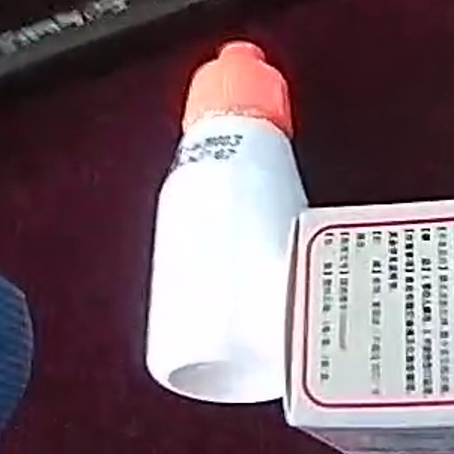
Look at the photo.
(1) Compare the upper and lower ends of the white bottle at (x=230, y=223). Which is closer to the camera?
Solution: The lower end.
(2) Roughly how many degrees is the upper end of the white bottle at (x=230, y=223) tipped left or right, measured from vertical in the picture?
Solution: Right by 7°.
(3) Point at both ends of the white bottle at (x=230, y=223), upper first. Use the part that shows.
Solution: (x=254, y=44) and (x=209, y=402)
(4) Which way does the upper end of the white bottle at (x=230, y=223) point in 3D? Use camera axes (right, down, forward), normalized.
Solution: [0.12, -0.87, 0.48]
